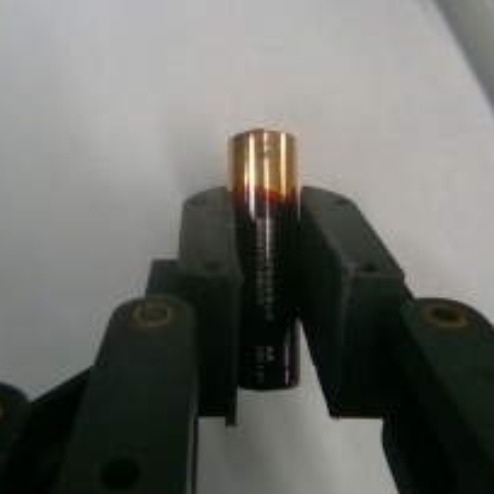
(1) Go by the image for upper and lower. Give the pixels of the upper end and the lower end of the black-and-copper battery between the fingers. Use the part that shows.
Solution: column 264, row 129 and column 272, row 388
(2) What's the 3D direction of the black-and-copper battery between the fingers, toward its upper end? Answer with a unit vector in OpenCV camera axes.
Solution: (-0.02, -0.99, 0.12)
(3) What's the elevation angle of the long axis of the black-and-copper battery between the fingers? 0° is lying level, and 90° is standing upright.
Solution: 1 deg.
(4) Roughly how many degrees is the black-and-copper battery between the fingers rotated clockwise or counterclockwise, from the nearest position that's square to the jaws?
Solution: 1 deg counterclockwise.
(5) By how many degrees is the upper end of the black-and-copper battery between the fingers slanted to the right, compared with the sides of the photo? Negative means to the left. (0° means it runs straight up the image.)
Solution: -2
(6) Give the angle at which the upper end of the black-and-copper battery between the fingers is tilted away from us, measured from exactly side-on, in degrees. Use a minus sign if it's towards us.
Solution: 6
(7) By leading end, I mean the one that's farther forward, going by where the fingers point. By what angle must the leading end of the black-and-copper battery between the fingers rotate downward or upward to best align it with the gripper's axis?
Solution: Turn it 61 deg downward.
